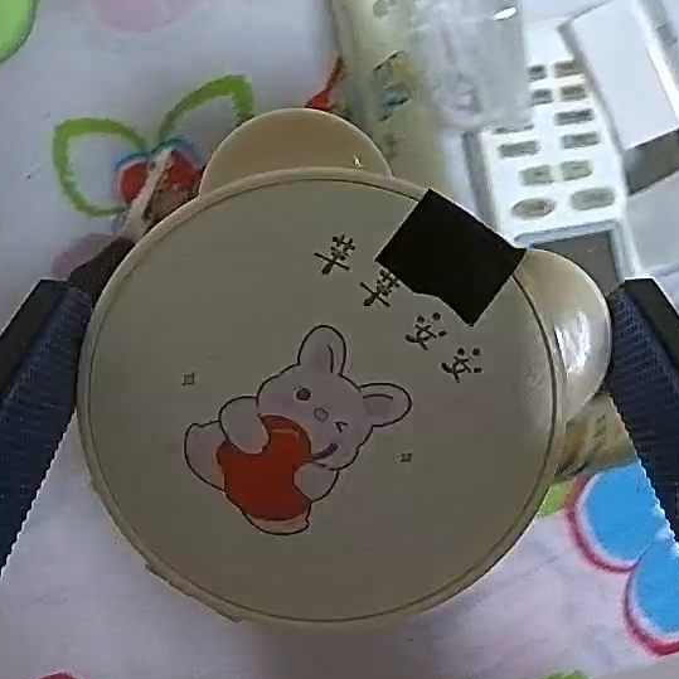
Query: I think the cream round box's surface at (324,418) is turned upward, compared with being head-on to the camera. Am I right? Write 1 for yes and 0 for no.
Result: 0
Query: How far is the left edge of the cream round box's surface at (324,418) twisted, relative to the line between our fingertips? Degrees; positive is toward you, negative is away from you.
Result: -1
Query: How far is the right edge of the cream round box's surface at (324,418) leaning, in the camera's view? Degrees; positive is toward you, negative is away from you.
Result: 3
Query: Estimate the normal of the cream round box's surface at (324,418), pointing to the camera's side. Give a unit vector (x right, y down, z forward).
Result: x=-0.03, y=0.13, z=-0.99
